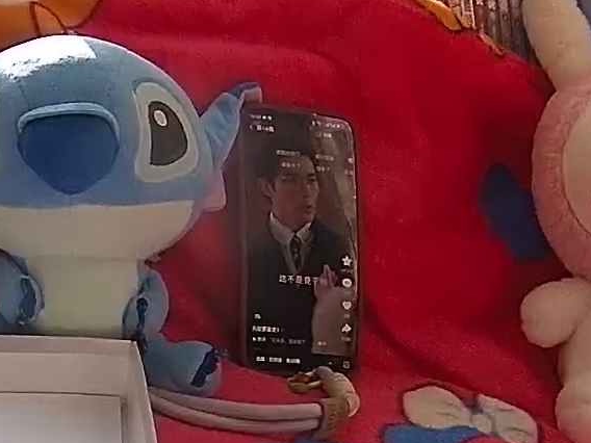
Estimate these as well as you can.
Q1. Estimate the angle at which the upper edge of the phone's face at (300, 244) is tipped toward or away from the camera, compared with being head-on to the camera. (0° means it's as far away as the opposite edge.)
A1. 7° away

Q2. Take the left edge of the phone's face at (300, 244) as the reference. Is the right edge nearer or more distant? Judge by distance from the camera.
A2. more distant

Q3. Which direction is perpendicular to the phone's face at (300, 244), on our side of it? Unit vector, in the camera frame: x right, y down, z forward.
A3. (0.27, -0.14, -0.95)

